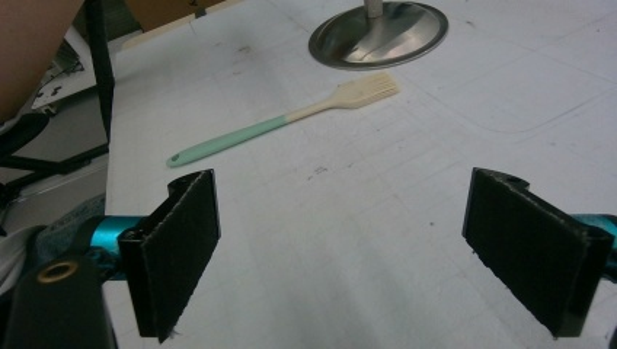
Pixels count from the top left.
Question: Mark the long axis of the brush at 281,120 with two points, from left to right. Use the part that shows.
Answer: 167,163 and 395,78

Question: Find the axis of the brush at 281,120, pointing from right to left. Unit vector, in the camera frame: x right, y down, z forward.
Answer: [-0.93, 0.36, -0.03]

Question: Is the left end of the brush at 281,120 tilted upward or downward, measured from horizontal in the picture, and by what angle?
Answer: 21° downward

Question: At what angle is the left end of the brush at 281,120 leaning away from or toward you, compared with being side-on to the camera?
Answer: 1° toward me

